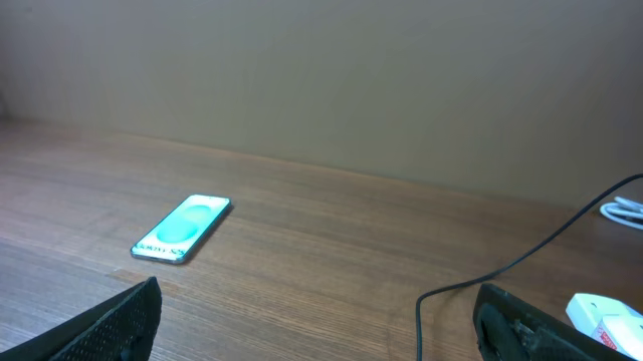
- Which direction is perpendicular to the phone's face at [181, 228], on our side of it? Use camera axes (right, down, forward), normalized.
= [0.05, -0.89, -0.45]
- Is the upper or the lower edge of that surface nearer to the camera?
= Lower.
